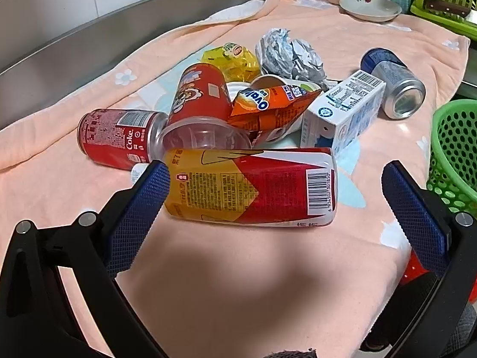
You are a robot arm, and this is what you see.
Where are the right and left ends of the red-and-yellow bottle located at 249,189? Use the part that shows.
336,189 and 162,182
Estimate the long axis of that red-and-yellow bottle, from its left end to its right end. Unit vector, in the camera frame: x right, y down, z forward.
[0.98, 0.03, -0.21]
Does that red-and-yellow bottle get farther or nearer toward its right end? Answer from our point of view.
nearer
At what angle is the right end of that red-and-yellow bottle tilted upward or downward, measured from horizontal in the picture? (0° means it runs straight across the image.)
down by 2°
